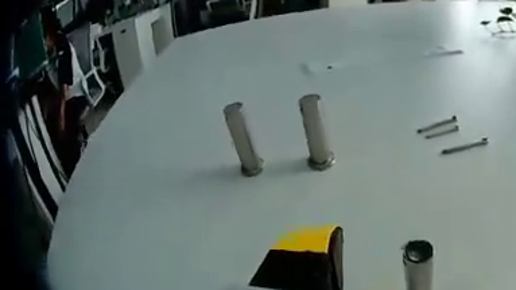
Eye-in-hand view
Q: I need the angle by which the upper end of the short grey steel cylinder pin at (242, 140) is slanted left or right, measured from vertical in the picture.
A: 20° left
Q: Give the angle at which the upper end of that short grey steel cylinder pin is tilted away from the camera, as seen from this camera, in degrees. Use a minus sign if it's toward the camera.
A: -30
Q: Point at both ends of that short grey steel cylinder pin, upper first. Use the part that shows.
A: (230, 104) and (256, 175)
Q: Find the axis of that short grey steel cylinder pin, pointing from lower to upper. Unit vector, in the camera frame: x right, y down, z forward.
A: x=-0.30, y=-0.80, z=-0.52
